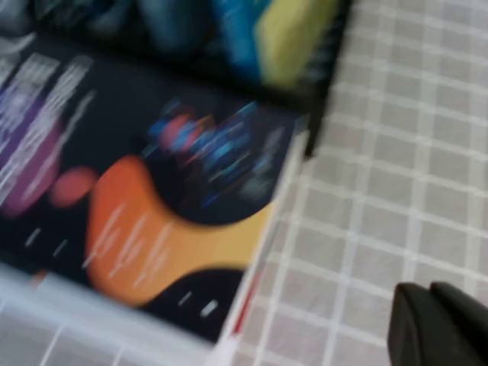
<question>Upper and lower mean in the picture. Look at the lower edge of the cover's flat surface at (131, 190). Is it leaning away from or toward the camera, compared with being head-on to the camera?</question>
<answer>toward</answer>
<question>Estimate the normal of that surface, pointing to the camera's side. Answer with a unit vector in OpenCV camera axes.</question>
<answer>x=0.00, y=-0.42, z=-0.91</answer>
